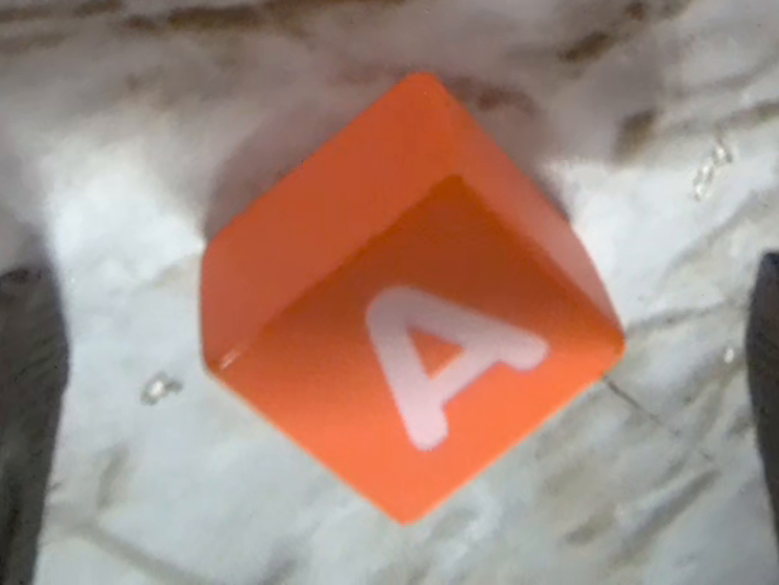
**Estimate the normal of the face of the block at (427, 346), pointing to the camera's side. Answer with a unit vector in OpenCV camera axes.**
(0.17, 0.69, -0.71)

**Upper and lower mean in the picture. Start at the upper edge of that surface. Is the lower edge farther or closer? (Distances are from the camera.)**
farther

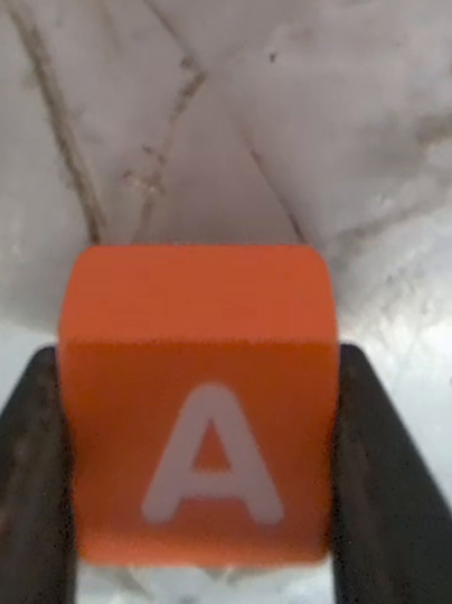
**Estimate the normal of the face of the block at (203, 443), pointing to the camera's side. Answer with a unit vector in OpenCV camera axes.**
(-0.03, 0.54, -0.84)

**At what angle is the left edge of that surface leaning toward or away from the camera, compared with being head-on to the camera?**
4 degrees away

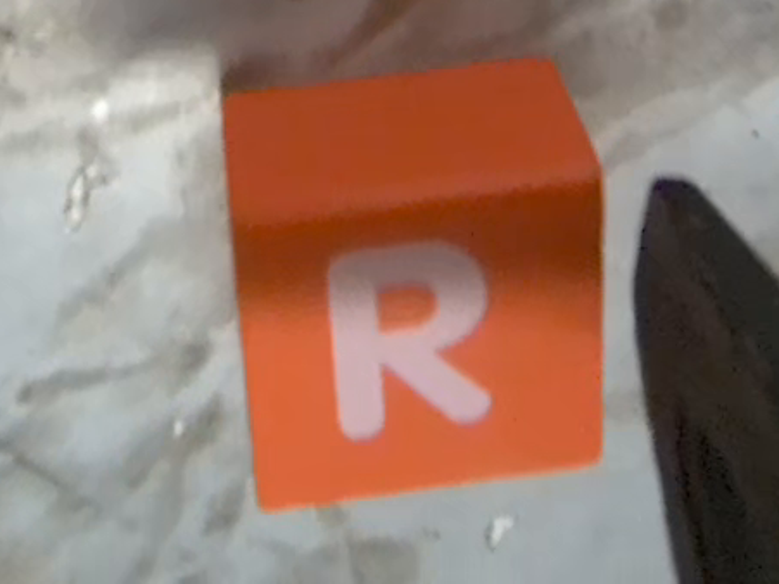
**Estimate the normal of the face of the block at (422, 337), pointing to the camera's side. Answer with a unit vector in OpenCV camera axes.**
(0.13, 0.69, -0.72)

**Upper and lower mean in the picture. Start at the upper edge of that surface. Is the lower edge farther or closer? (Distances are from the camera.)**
farther

